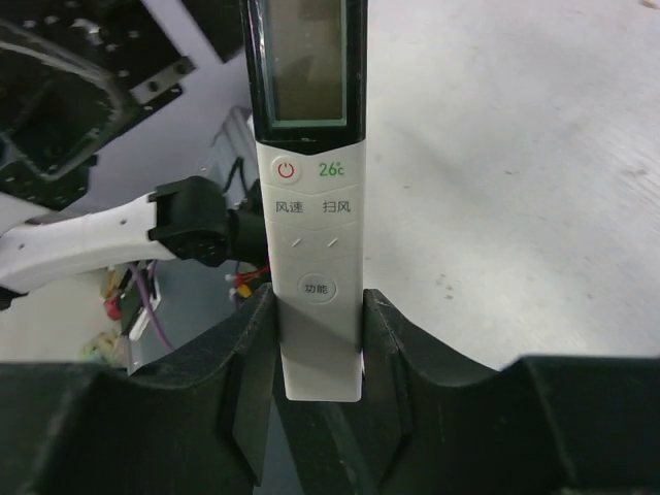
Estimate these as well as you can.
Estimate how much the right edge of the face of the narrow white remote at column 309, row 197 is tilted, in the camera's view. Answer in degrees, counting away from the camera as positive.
-4

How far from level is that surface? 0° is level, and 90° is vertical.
61 degrees.

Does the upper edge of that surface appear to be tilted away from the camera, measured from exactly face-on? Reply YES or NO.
NO

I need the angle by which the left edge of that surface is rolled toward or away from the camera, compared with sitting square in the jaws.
Away by 2 degrees.

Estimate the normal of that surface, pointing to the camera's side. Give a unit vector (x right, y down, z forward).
(-0.02, 0.50, -0.87)

